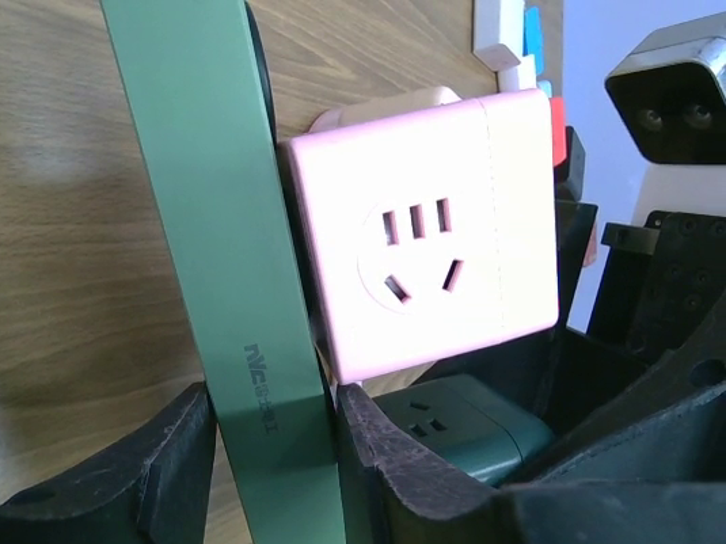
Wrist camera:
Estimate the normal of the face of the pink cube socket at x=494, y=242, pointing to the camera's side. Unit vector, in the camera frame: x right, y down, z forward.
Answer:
x=0.27, y=0.20, z=-0.94
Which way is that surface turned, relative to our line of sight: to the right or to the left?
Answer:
right
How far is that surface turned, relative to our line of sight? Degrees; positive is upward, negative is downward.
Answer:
-10
